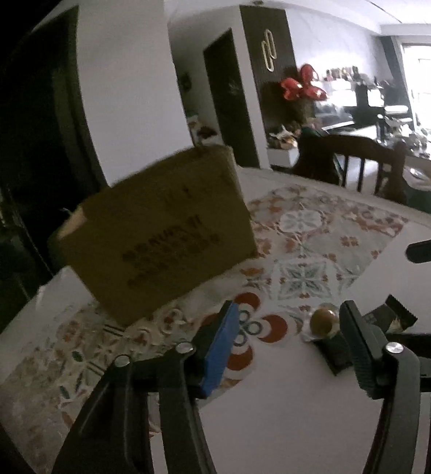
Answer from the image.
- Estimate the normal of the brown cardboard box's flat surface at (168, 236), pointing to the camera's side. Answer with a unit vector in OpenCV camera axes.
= x=0.33, y=0.41, z=-0.85
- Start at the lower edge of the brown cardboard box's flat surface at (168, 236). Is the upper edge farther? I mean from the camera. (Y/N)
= N
